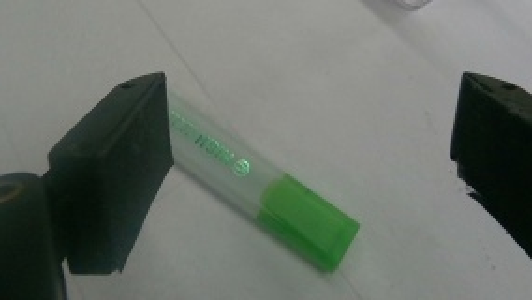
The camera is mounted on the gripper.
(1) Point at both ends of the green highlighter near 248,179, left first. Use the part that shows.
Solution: 156,108 and 345,254
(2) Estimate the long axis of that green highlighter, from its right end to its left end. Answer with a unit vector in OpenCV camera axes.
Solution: [-0.80, -0.58, 0.17]
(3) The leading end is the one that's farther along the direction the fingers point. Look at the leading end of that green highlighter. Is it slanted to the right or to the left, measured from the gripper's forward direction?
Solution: Left.
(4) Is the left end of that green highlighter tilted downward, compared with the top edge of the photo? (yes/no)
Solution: No.
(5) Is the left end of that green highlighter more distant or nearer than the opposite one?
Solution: More distant.
